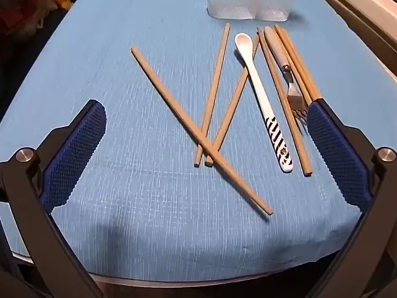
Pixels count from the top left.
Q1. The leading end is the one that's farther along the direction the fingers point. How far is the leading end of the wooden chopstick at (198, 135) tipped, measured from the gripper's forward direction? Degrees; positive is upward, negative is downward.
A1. 18

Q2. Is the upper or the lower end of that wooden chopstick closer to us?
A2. Lower.

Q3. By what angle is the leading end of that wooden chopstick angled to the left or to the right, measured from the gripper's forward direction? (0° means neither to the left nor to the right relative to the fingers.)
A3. 36 degrees left.

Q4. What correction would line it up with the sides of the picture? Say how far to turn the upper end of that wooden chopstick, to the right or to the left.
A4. Turn it 40 degrees right.

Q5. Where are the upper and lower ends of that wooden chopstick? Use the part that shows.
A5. (131, 48) and (270, 215)

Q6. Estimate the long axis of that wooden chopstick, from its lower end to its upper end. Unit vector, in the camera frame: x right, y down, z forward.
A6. (-0.55, -0.72, 0.42)

